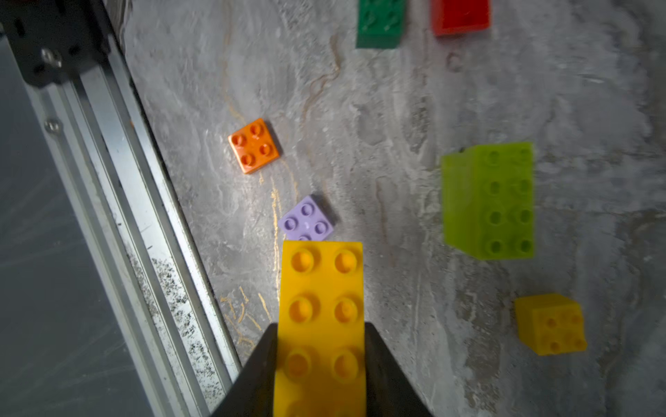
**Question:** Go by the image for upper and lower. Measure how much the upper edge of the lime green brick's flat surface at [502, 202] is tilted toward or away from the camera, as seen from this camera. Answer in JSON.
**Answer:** {"direction": "toward", "degrees": 1}

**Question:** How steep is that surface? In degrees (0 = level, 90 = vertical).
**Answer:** 2 degrees

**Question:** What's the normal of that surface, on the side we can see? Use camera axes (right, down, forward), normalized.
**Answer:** (0.01, 0.04, -1.00)

